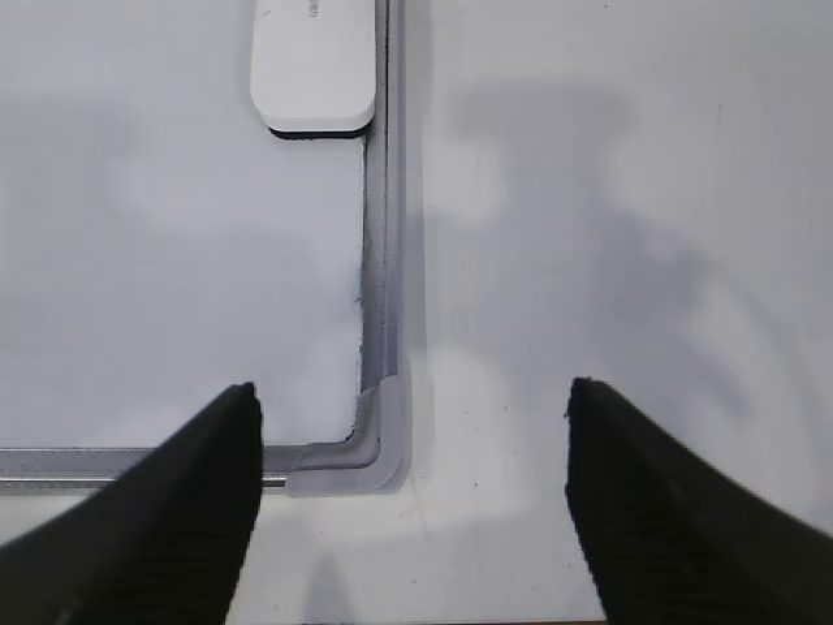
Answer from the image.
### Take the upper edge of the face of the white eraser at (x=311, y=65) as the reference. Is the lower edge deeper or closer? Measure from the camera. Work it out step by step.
Normal (right, down, forward): (0.00, -0.22, -0.97)
Result: Closer.

